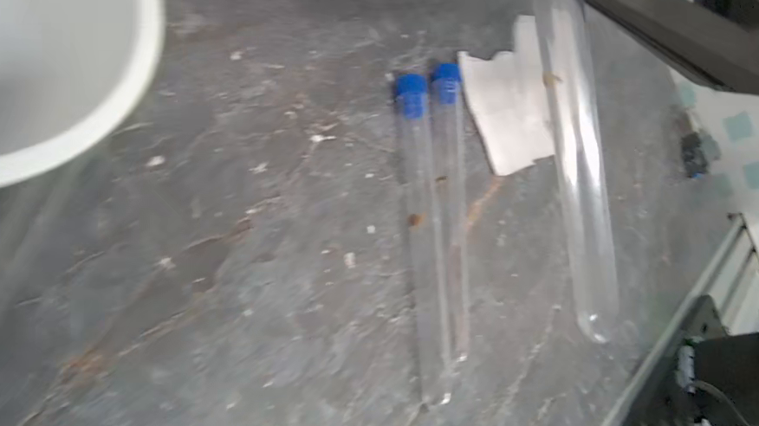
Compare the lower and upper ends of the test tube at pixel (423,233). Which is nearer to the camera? The lower end.
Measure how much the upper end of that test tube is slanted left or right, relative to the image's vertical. 5 deg left.
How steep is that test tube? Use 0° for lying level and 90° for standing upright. 1 deg.
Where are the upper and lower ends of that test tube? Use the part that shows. (409,73) and (439,404)
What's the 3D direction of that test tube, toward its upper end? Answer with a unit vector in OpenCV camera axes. x=-0.08, y=-0.97, z=0.25
